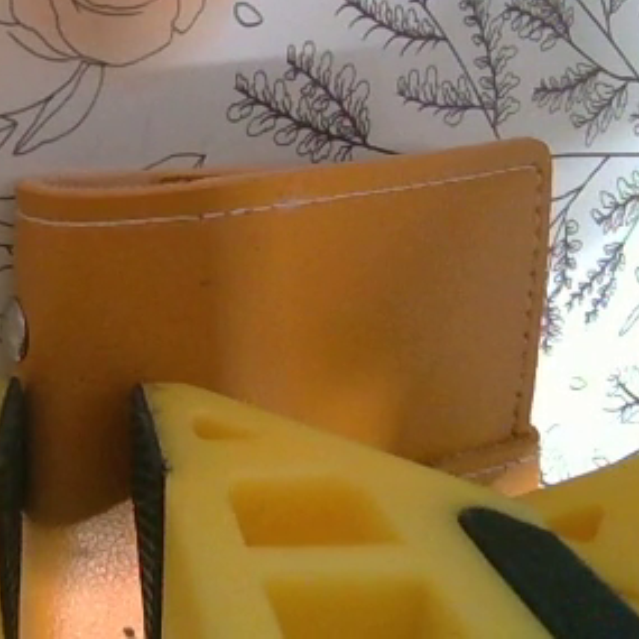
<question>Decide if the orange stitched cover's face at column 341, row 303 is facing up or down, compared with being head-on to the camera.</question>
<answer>down</answer>
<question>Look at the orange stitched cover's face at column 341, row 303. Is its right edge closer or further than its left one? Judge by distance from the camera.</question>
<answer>further</answer>
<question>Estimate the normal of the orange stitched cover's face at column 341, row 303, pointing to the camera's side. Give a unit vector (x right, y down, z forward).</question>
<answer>(0.63, 0.35, -0.69)</answer>
